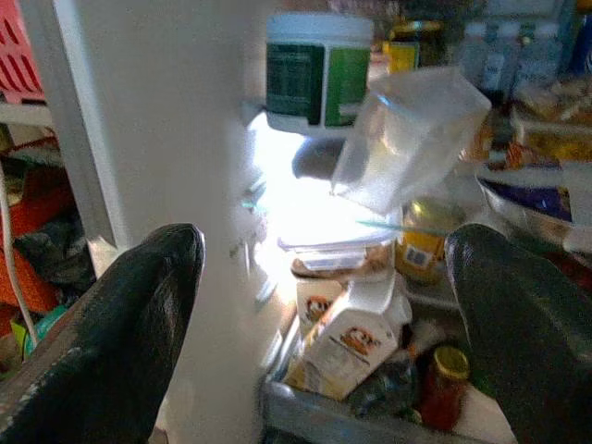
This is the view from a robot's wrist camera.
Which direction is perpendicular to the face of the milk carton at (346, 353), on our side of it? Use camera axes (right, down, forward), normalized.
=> x=-0.38, y=0.42, z=-0.83
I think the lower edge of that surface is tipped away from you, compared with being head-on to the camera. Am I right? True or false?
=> true
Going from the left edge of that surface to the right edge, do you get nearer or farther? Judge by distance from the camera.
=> nearer
